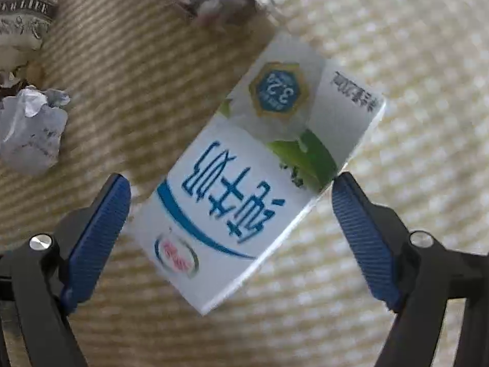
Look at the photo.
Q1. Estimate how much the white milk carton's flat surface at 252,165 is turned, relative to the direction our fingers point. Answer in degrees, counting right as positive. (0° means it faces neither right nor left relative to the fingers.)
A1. -27

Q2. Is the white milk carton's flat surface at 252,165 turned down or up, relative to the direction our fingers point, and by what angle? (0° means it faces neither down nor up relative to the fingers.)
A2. Up by 33°.

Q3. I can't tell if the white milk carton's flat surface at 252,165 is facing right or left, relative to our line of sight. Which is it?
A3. Left.

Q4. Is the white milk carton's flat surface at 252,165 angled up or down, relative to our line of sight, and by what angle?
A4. Up by 5°.

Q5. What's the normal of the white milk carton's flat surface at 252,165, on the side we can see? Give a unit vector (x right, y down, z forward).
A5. [-0.36, -0.03, -0.93]

